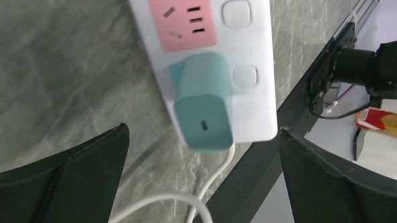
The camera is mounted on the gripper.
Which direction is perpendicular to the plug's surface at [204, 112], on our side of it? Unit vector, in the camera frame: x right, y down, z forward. (-0.11, 0.59, -0.80)
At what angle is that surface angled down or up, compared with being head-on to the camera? 37° down
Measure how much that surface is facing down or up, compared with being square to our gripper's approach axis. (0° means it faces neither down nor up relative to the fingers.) 16° up
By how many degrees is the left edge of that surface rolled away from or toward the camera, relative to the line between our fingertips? 3° away
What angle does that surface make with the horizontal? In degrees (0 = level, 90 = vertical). 52°
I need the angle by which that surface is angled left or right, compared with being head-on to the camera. 7° left
